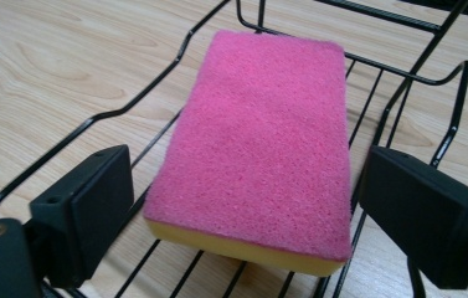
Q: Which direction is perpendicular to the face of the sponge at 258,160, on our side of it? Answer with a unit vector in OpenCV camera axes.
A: [0.00, -0.54, -0.84]
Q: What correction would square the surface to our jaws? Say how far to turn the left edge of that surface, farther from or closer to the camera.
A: turn it closer to the camera by 2 degrees
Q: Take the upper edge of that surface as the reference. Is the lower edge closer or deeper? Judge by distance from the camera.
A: closer
